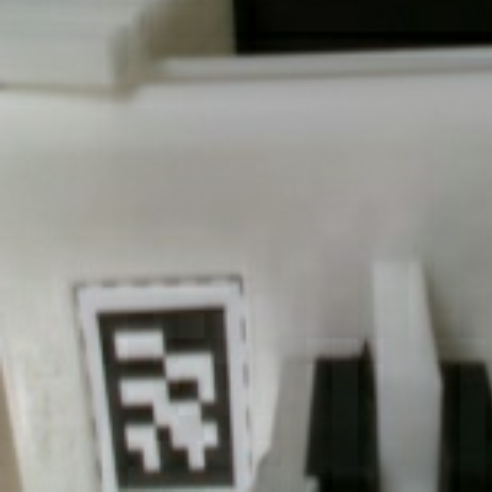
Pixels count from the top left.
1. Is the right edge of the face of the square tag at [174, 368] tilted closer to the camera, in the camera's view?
Yes
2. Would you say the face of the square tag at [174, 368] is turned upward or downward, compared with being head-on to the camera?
Down
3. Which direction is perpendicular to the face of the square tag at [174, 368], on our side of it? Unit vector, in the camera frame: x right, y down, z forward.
[-0.17, 0.46, -0.87]
